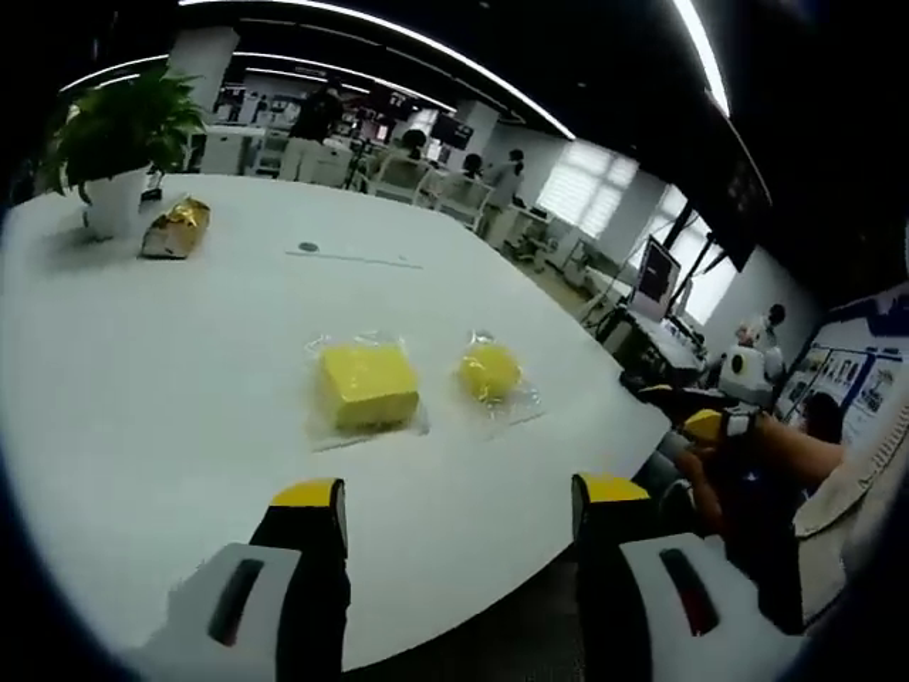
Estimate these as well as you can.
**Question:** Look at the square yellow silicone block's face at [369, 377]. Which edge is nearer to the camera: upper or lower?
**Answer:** Lower.

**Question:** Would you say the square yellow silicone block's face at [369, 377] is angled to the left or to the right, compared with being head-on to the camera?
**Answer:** Right.

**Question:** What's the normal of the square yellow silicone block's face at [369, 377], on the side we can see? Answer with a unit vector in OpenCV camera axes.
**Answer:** x=0.40, y=-0.76, z=-0.51

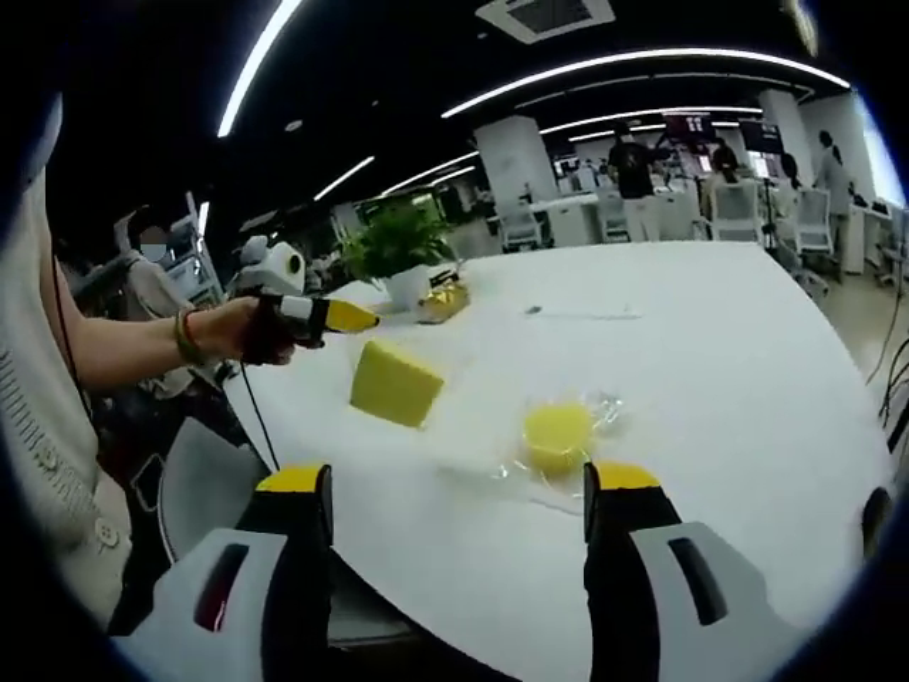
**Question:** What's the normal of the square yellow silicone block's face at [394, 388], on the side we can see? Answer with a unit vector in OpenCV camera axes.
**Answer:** x=-0.04, y=-0.01, z=-1.00

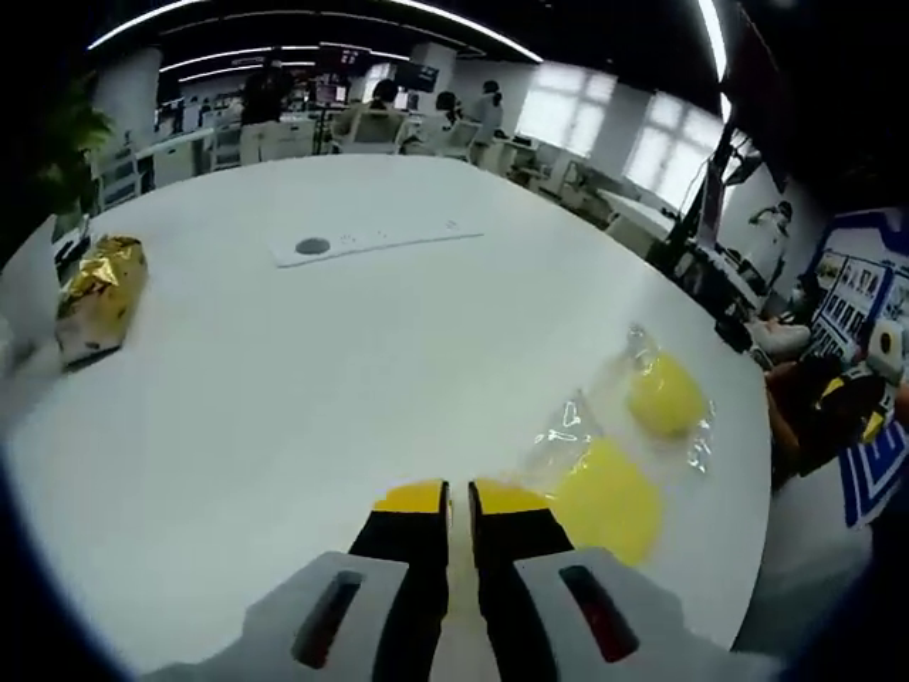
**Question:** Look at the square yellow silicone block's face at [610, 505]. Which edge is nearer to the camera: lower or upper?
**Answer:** Lower.

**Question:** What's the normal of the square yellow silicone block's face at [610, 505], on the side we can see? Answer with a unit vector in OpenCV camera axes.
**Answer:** x=0.23, y=-0.72, z=-0.66

